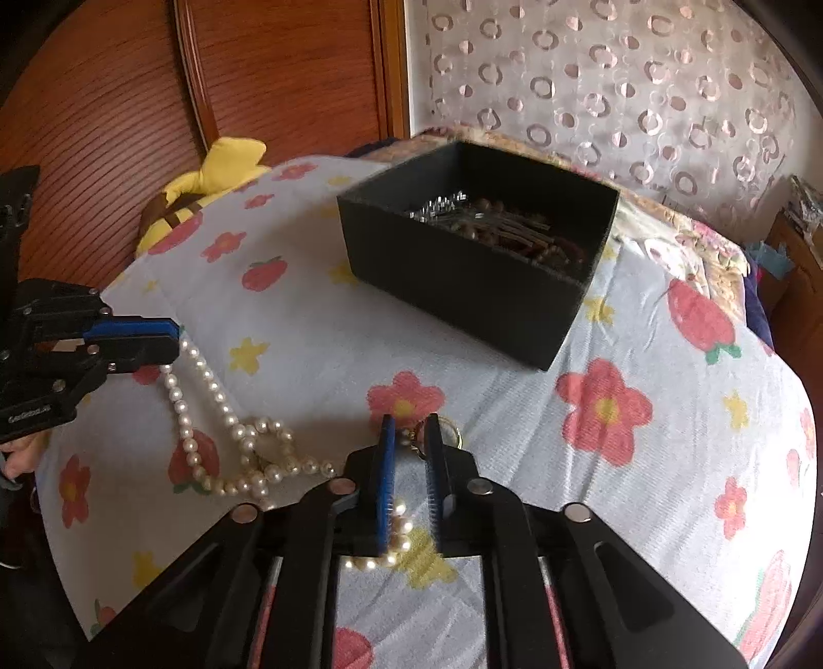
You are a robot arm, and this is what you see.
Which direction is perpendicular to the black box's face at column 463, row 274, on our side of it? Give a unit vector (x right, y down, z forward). (-0.60, 0.64, -0.48)
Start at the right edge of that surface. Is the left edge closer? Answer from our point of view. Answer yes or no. no
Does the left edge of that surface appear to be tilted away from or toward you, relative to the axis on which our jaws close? away from me
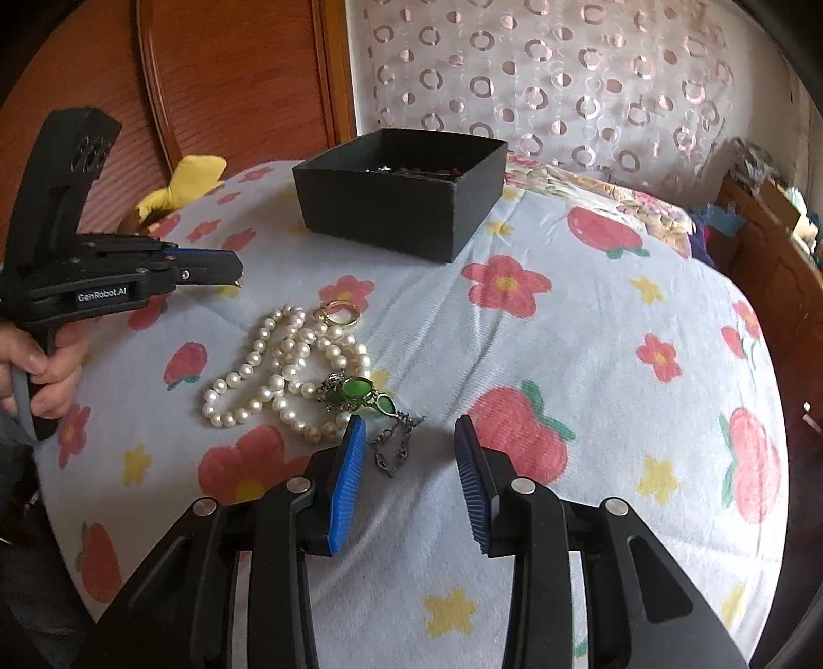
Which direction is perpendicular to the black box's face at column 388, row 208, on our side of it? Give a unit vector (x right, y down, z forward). (-0.47, 0.69, -0.56)
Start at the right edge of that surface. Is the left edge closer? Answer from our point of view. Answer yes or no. no
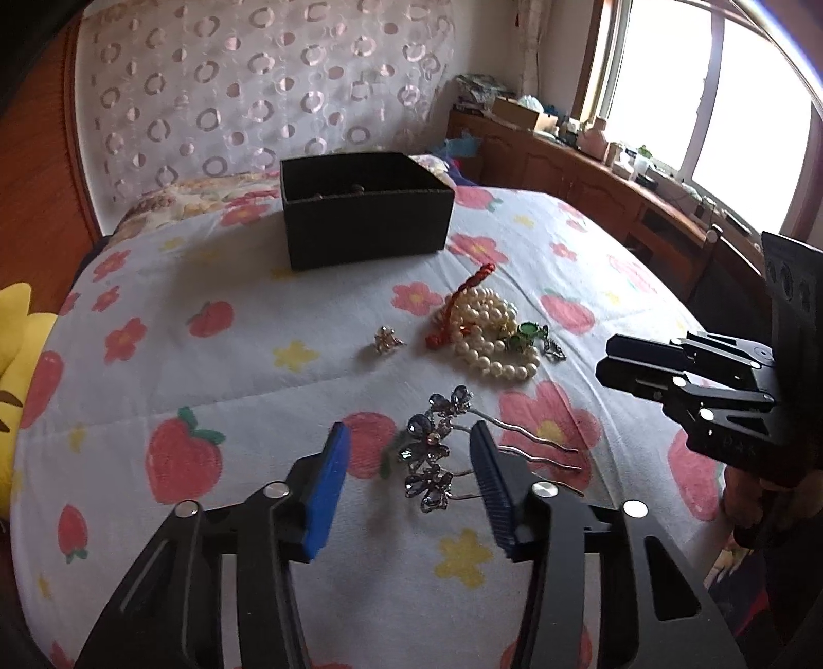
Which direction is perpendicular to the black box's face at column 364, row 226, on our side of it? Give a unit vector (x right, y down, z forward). (0.37, 0.70, -0.61)
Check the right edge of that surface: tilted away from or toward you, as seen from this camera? away from me
